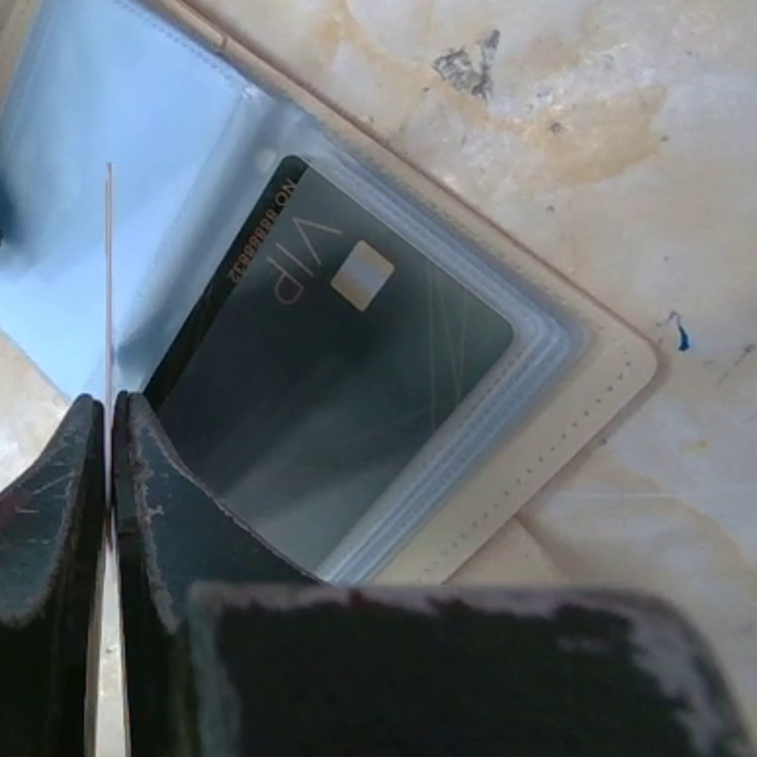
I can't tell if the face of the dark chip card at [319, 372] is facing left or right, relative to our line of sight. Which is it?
Left.
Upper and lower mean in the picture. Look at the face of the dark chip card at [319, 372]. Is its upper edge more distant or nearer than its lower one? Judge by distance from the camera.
Nearer.
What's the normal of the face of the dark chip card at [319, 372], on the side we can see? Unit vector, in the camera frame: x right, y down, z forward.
[-0.40, 0.23, -0.88]
